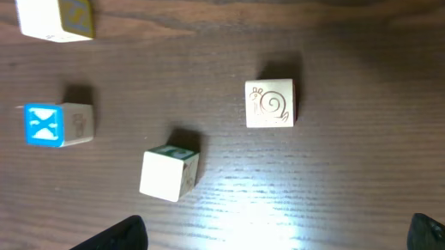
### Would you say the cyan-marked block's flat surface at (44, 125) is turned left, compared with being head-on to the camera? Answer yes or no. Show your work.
Normal (right, down, forward): [-0.30, 0.11, -0.95]
Result: Yes

